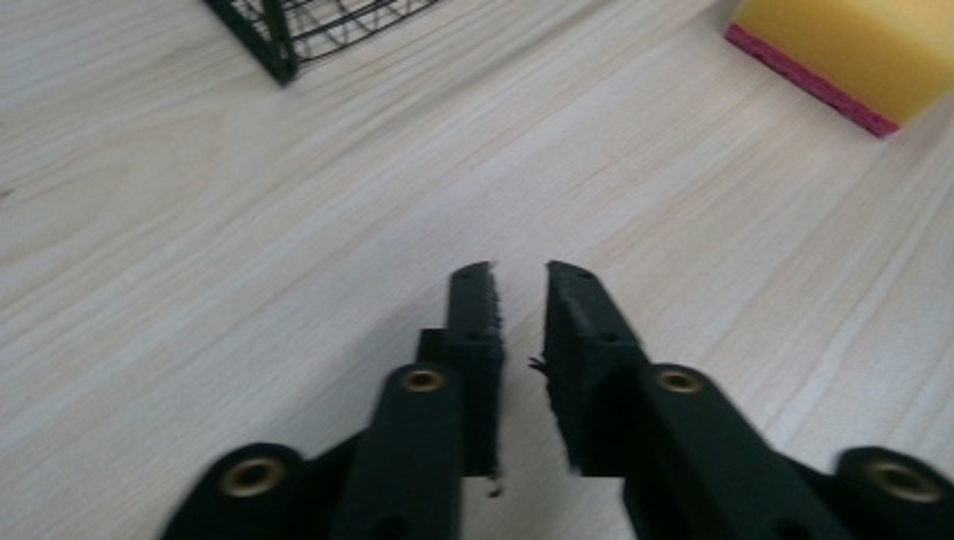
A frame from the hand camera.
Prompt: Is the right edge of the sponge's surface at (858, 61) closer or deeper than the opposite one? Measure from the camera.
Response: Closer

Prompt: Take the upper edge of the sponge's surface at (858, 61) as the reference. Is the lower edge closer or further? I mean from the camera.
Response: Further

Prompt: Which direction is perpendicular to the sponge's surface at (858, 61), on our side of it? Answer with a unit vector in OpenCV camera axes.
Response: (-0.68, 0.60, -0.42)

